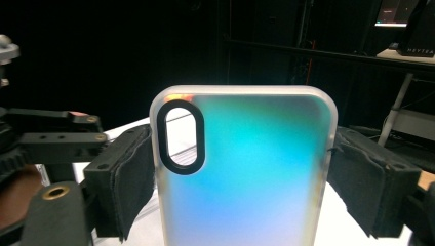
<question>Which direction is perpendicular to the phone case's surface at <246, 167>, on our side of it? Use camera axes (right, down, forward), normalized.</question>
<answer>[-0.04, 0.31, -0.95]</answer>
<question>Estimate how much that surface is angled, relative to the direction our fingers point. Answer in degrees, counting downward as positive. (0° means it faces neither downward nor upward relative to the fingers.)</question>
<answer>1</answer>
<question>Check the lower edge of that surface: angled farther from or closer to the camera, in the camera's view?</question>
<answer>farther</answer>
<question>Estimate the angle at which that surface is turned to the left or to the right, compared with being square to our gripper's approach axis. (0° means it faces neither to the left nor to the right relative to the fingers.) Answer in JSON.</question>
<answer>{"direction": "left", "degrees": 3}</answer>
